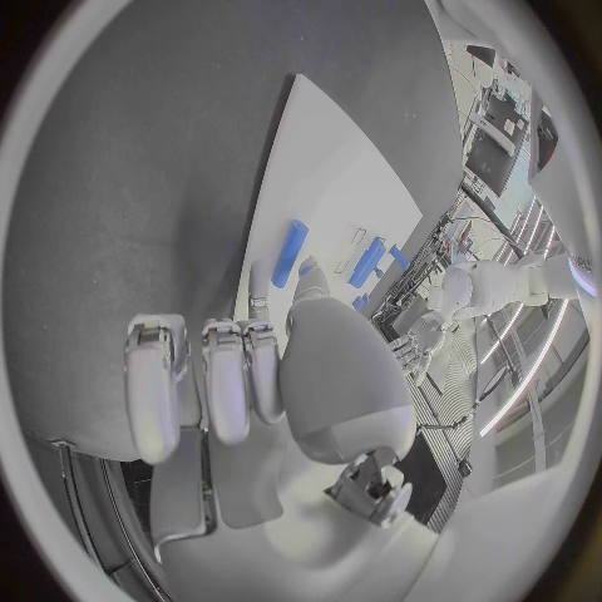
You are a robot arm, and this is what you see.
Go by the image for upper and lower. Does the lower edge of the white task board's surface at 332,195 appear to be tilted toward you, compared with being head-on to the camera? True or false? false
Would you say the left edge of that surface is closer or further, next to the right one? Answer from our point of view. closer
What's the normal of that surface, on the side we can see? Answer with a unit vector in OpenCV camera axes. x=0.55, y=0.69, z=-0.47
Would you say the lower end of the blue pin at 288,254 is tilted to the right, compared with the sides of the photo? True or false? false
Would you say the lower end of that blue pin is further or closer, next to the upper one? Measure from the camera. further
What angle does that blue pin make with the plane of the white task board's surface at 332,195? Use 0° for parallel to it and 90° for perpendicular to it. 6 degrees
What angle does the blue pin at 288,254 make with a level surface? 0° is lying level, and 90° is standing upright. 3 degrees
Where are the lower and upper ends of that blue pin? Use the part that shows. 275,286 and 301,223
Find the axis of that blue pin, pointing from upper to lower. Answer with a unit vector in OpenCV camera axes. x=-0.43, y=0.63, z=0.64
